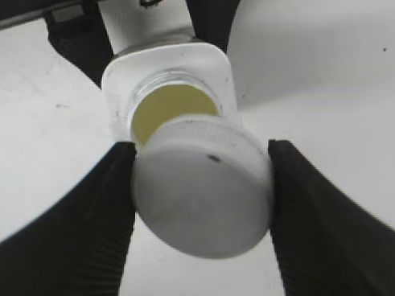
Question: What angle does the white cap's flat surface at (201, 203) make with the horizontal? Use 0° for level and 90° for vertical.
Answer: 14 degrees

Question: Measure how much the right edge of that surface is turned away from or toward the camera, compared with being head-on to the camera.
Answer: toward by 12 degrees

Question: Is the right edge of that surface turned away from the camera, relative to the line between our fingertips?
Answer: no

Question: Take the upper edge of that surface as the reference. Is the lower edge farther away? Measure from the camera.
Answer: yes

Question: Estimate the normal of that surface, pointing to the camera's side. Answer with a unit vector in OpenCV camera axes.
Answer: (-0.20, 0.38, -0.90)

